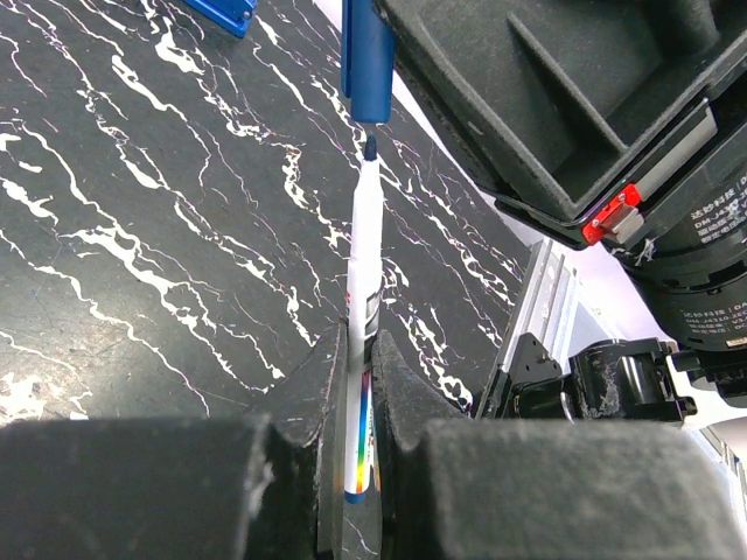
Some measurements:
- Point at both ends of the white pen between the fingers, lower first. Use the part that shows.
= (354, 502) and (372, 134)
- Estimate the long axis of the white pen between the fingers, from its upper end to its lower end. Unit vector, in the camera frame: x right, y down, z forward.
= x=-0.05, y=0.97, z=0.25
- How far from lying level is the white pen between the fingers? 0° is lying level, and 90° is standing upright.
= 36°
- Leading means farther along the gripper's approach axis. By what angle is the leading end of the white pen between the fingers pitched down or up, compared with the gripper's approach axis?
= 55° up
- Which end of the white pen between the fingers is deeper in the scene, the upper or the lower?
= the lower end
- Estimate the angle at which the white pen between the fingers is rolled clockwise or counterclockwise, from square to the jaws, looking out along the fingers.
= 3° clockwise
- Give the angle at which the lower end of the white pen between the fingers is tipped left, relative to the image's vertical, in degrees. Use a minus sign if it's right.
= 3
